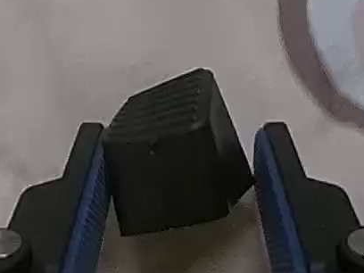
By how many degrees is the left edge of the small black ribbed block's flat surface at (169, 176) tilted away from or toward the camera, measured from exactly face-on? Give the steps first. Normal (right, down, forward): [-0.07, 0.34, -0.94]
Result: 6° away from the camera.
